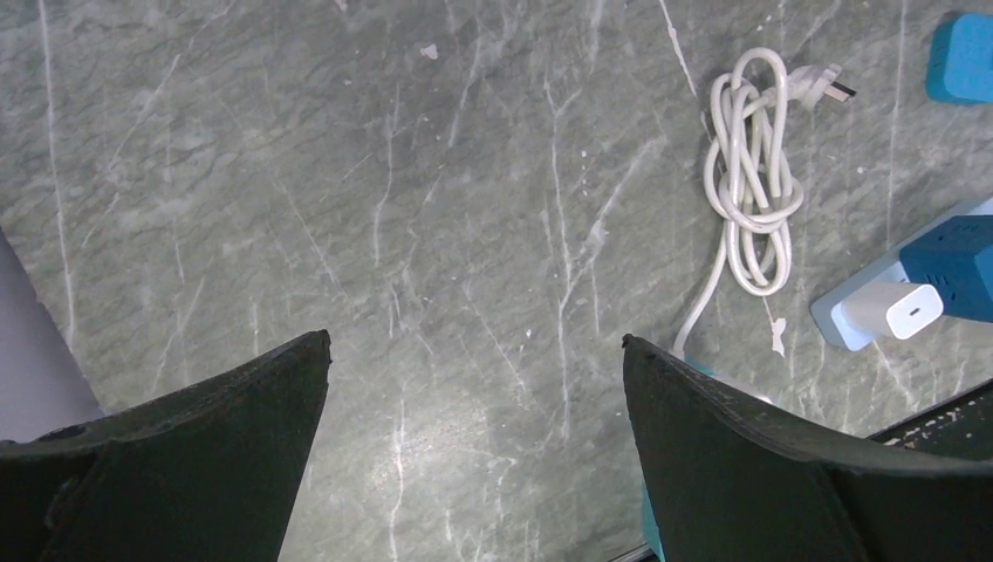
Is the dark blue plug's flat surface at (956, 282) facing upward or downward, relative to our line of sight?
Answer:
down
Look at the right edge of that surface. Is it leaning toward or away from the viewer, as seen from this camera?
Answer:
toward
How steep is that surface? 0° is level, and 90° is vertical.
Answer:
89°
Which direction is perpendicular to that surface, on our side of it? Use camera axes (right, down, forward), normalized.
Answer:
[-0.87, 0.49, -0.07]
